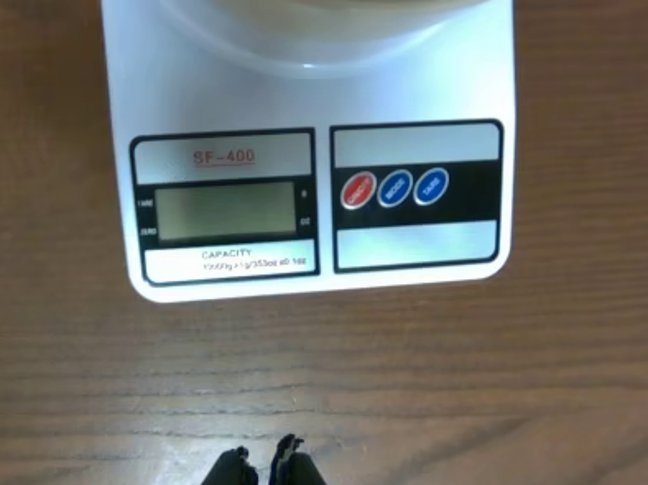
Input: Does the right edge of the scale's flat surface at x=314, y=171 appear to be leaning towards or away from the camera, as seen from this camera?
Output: away
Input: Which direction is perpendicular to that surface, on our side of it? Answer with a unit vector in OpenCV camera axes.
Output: [0.19, 0.09, -0.98]
